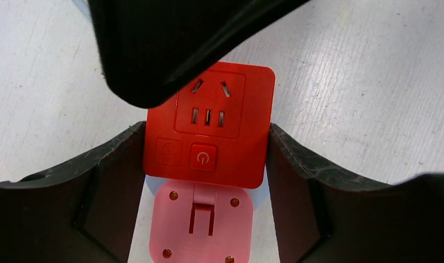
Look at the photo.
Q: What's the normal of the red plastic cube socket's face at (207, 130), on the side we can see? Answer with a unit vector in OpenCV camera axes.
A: (-0.02, 0.09, -1.00)
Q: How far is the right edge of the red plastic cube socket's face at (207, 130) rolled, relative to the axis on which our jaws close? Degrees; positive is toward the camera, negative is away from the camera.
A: 1
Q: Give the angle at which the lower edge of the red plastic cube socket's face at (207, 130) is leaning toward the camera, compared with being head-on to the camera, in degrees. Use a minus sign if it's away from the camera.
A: -5
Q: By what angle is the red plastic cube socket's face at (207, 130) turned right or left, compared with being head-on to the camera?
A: 4 degrees left
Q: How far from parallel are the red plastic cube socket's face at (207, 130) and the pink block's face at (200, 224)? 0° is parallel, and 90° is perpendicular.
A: 7 degrees
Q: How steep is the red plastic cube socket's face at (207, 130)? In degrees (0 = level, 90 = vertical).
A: 2 degrees
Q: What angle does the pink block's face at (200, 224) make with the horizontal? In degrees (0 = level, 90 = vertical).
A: 9 degrees
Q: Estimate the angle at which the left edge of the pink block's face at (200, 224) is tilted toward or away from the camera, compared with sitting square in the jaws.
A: 0 degrees
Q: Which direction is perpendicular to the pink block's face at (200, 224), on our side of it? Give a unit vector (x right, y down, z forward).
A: (0.00, -0.03, -1.00)
